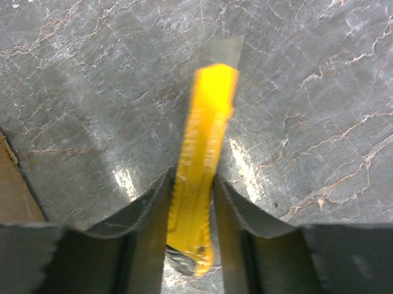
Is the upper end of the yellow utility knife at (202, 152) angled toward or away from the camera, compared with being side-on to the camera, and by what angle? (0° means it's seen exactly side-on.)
2° toward
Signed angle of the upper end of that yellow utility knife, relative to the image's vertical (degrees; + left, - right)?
-10
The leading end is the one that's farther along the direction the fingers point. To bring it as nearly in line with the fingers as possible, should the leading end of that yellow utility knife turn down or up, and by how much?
turn it 41° down
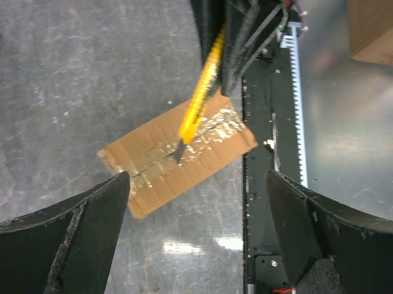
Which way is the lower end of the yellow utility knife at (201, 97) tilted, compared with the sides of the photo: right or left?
left
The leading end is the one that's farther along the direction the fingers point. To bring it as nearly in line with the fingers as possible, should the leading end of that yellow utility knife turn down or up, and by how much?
turn it 48° down
